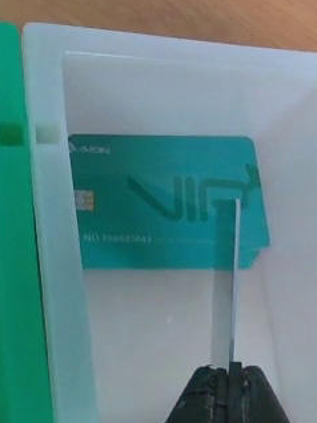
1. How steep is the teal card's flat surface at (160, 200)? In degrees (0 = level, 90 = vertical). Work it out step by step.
Normal (right, down, forward): [0.30, -0.22, -0.93]
Up: [0.30, -0.24, -0.92]
Result: 1 deg
